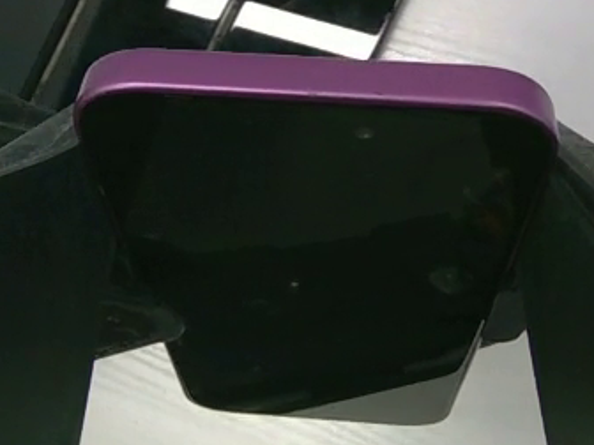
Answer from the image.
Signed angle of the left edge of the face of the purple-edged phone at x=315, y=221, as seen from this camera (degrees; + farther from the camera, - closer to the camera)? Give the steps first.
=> Normal (right, down, forward): [-0.07, 0.80, -0.59]
Result: 5
